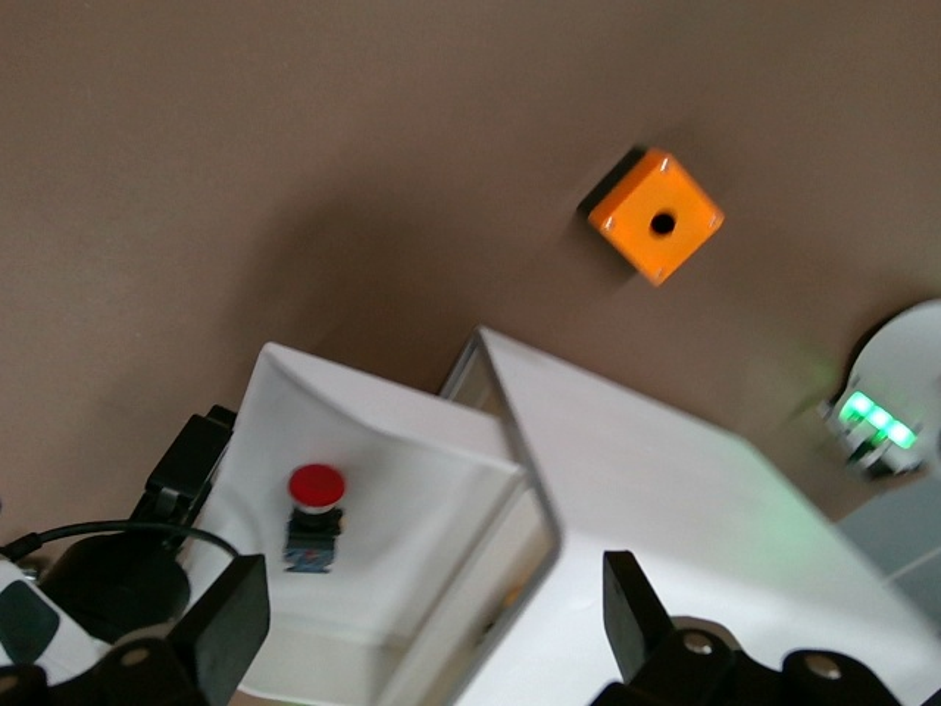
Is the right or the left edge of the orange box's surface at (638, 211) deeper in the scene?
the right edge

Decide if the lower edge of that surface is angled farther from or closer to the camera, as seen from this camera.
farther from the camera

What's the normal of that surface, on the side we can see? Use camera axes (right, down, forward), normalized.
(0.13, 0.45, -0.88)

